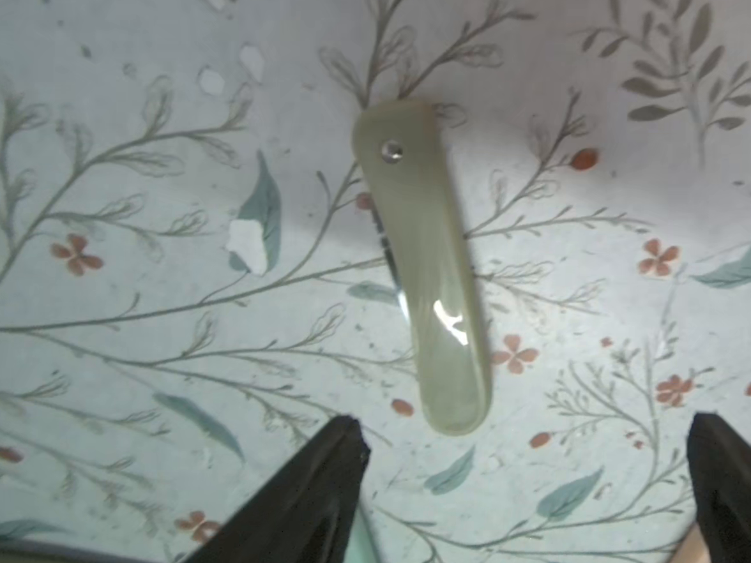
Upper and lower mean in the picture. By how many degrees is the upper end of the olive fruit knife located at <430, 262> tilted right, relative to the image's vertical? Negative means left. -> -12
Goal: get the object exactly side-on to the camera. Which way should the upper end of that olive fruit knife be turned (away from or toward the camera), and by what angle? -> Turn it 29° away from the camera.
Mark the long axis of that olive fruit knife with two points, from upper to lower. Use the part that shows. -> <396, 100> and <466, 434>
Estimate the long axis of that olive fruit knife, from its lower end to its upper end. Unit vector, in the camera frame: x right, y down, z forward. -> (-0.25, -0.86, -0.44)
